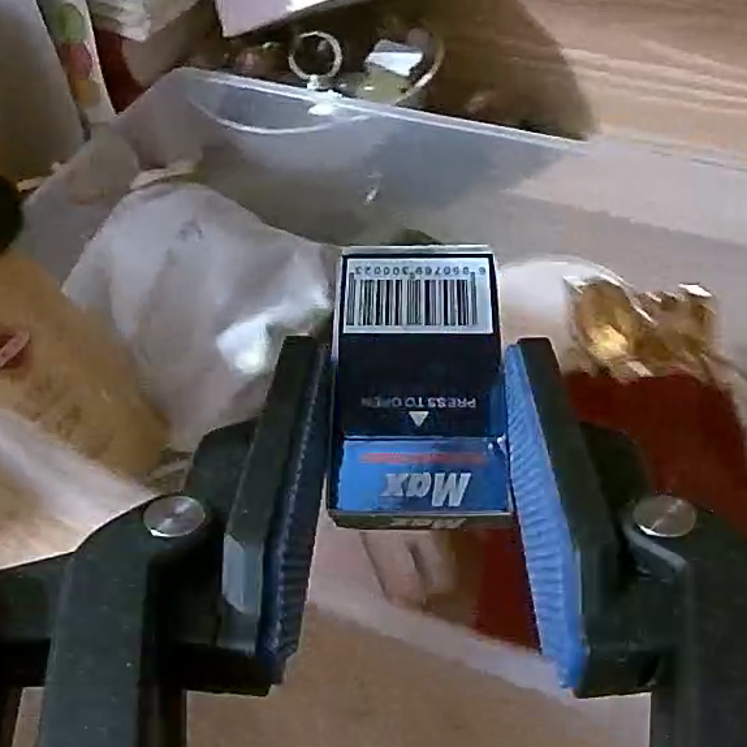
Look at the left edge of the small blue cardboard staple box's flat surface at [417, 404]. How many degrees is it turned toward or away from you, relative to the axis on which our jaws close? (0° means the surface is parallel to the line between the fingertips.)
0 deg.

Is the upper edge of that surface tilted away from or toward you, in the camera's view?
Away from me.

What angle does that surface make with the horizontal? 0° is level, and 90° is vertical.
17 deg.

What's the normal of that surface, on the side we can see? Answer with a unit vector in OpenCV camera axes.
(-0.04, -0.35, -0.94)

